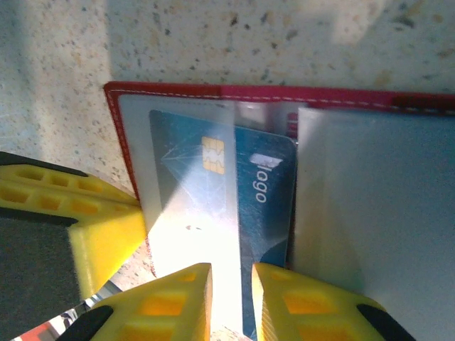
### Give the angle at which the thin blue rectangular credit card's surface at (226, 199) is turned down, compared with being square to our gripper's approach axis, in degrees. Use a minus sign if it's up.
-1

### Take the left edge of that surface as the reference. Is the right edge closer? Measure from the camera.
Yes

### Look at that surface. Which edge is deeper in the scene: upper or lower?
Lower

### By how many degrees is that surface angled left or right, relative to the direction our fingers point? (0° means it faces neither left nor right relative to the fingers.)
37° left

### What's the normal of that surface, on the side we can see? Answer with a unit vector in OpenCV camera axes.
x=-0.61, y=0.34, z=-0.71

